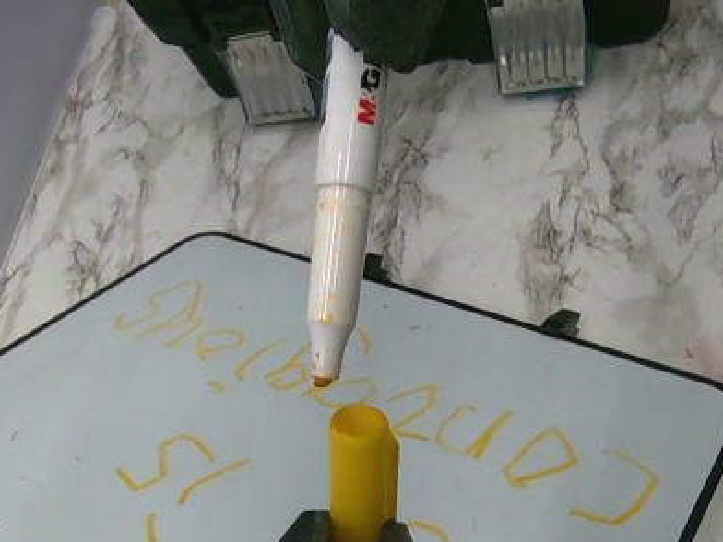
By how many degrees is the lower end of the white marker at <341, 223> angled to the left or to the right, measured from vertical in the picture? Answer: 6° left.
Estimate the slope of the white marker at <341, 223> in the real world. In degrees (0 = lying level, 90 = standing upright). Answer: 27°.
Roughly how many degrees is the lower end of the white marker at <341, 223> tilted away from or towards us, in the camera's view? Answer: 7° towards.
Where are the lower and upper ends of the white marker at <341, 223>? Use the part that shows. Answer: <324, 386> and <361, 37>
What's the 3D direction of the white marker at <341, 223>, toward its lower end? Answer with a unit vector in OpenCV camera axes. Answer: [-0.12, 0.99, -0.06]
